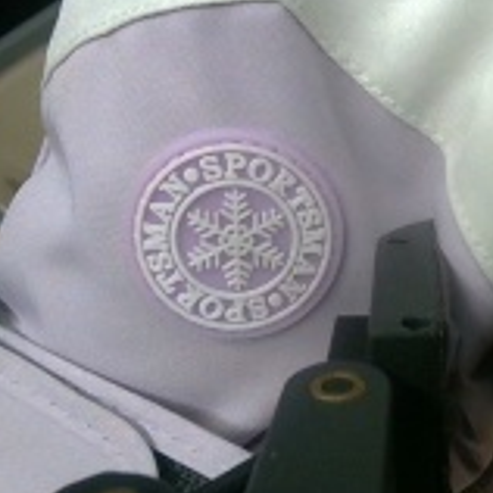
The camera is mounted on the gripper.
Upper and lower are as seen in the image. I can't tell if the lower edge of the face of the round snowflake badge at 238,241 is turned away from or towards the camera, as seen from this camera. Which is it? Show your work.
Normal (right, down, forward): (-0.24, 0.17, -0.96)
Result: away
